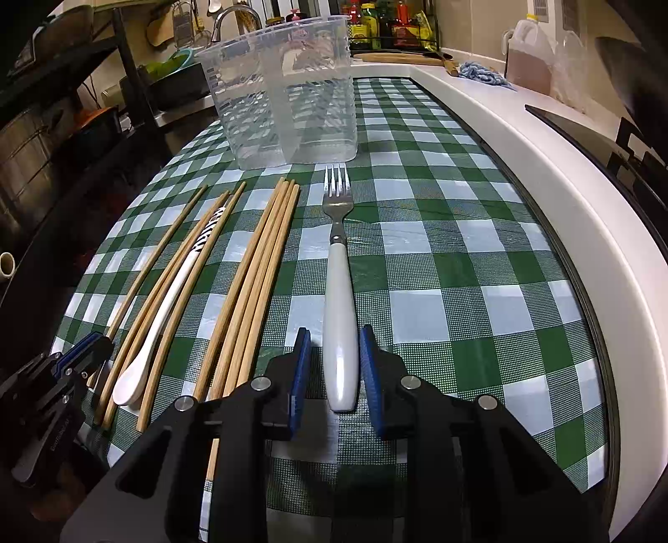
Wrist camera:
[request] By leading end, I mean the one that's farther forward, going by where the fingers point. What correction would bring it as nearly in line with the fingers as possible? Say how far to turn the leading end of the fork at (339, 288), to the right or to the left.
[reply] 0°.
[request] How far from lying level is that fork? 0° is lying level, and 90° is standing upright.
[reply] 4°.
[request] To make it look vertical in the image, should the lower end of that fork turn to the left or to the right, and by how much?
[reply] Turn it 1° left.
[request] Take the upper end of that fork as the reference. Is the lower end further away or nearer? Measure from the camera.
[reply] Nearer.
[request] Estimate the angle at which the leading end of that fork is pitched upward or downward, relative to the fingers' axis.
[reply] 34° up.
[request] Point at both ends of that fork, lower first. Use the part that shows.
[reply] (341, 411) and (336, 164)
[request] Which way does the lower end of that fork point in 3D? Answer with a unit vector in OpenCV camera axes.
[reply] x=0.00, y=0.74, z=-0.67
